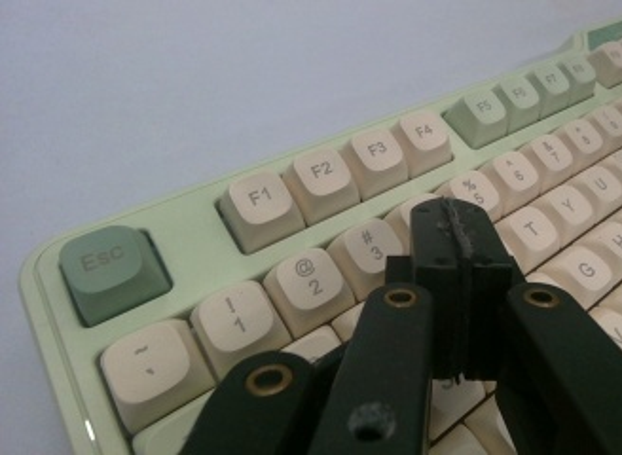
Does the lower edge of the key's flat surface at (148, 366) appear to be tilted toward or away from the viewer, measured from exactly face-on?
toward the viewer

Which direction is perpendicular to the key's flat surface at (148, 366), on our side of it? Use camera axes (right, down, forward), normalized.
x=0.01, y=-0.48, z=-0.88

